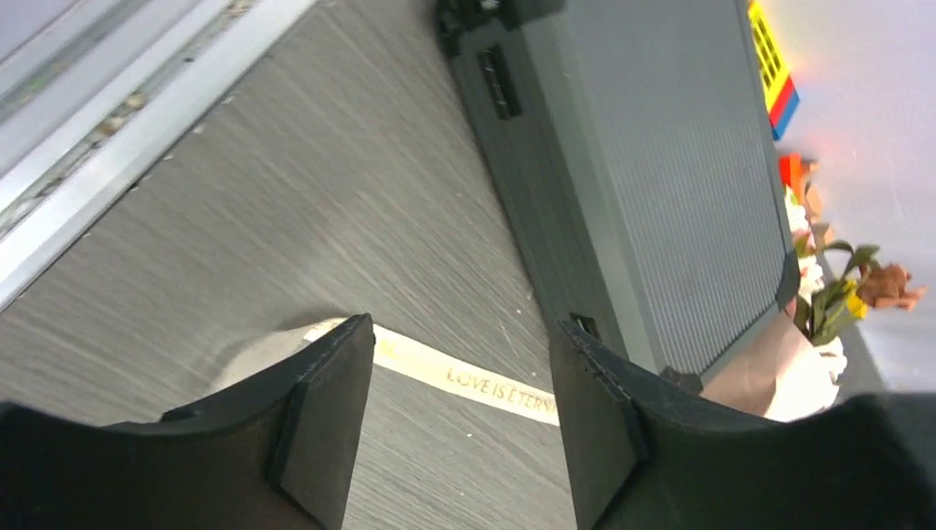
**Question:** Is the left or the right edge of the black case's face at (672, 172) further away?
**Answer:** right

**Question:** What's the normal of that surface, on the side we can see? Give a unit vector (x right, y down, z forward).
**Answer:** (0.51, 0.08, -0.86)

